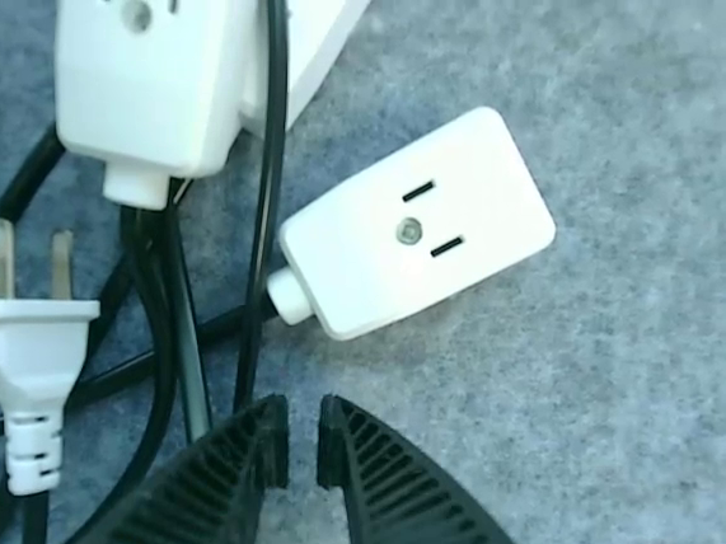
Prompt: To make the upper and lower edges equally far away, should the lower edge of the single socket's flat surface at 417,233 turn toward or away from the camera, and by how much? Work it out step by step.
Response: Normal (right, down, forward): x=-0.04, y=-0.01, z=-1.00
Result: Turn it 4° away from the camera.

